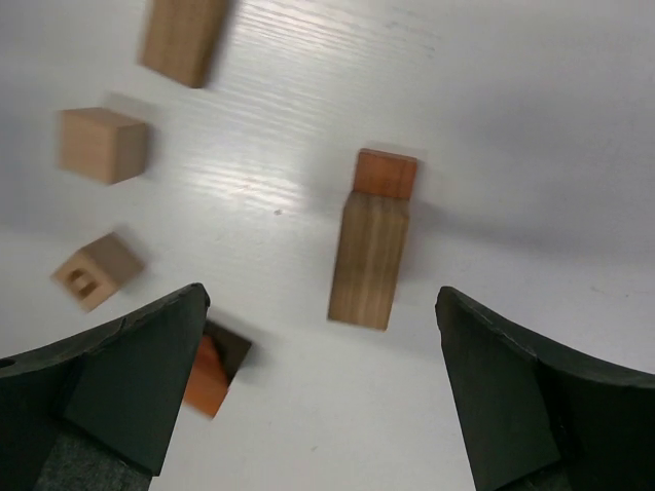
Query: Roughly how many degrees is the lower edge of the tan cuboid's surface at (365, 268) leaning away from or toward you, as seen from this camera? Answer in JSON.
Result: {"direction": "away", "degrees": 25}
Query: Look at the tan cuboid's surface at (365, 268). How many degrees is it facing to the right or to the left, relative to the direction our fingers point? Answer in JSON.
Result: {"direction": "left", "degrees": 6}
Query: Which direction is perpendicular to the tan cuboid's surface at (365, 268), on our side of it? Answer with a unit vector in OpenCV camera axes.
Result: [-0.12, 0.37, -0.92]
